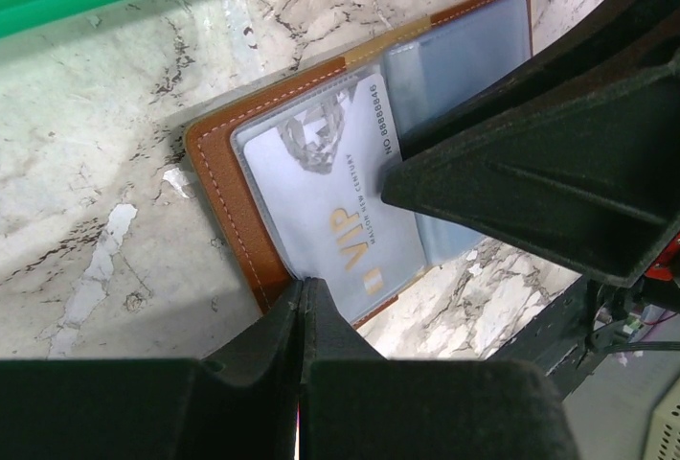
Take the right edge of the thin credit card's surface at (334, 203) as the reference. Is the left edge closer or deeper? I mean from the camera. Closer.
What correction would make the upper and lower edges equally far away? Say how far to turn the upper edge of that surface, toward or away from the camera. Turn it 18° away from the camera.
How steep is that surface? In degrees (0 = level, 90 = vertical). 2°.
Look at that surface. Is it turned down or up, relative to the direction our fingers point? Up.
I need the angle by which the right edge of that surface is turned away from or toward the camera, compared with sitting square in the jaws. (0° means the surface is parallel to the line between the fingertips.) 33° away from the camera.
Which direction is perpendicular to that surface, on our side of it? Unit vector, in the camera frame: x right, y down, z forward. (0.58, 0.30, -0.76)
